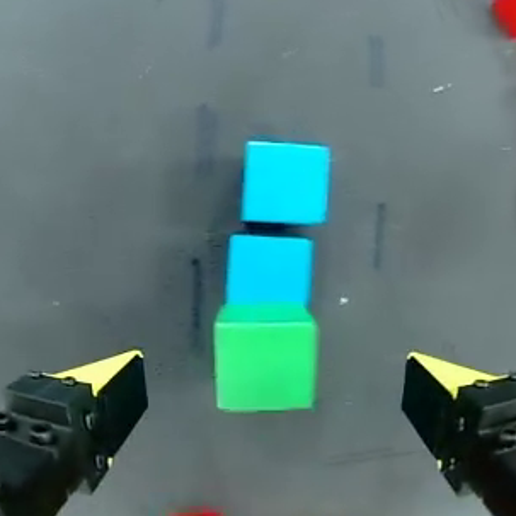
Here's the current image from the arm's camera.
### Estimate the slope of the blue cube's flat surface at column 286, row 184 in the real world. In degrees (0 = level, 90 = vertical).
0°.

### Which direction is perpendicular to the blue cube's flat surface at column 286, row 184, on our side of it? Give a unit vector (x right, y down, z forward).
(0.02, 0.09, -1.00)

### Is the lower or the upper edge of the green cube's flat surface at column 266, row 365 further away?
Lower.

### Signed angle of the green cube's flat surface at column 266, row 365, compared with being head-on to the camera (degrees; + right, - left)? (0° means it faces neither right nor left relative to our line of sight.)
2

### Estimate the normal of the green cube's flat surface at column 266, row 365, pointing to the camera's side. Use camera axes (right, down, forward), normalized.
(0.01, 0.09, -1.00)

